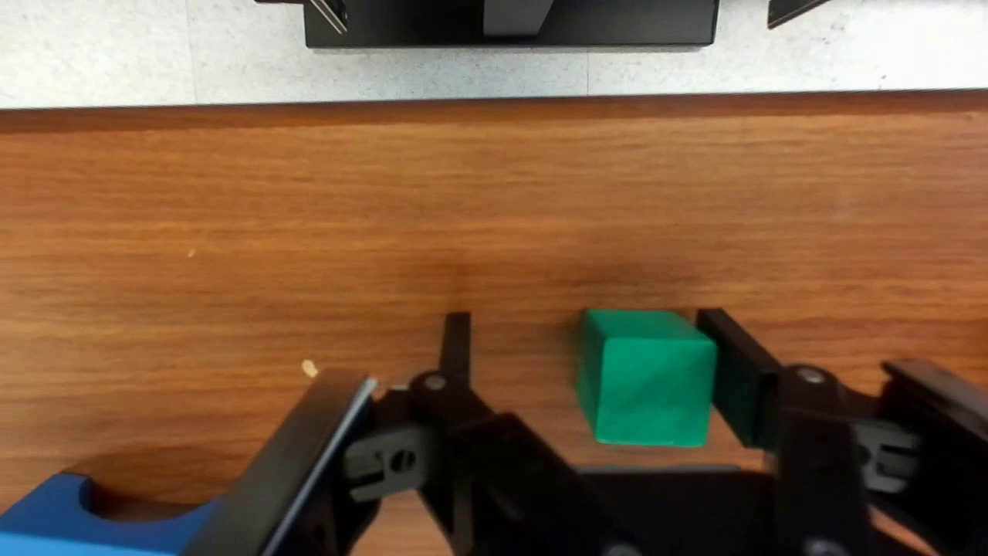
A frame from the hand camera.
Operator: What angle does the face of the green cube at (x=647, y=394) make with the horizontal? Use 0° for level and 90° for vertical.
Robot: 5°
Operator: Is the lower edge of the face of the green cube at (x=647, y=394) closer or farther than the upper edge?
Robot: farther
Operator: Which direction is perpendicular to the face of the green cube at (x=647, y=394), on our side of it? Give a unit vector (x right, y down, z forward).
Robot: (-0.04, 0.14, -0.99)
